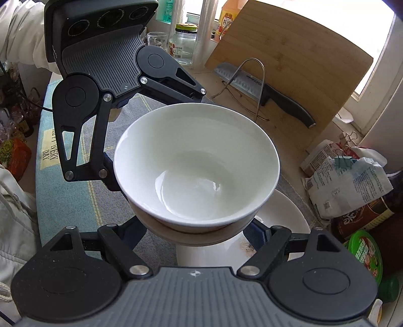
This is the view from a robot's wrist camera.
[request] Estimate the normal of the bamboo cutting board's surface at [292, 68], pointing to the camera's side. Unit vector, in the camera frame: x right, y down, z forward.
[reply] [-0.70, 0.02, -0.71]
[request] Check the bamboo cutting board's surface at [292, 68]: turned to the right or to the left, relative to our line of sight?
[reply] left
